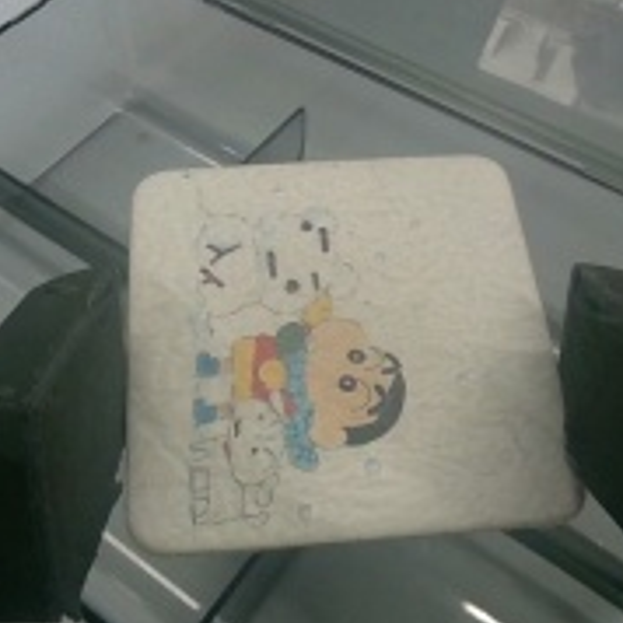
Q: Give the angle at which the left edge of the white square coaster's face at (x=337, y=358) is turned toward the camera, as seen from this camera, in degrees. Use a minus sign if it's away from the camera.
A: 5
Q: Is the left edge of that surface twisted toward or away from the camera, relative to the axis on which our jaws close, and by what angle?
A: 1° toward the camera
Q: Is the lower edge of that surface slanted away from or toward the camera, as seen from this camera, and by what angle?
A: 19° toward the camera
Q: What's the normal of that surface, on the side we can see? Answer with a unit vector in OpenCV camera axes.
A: [0.04, -0.38, -0.92]
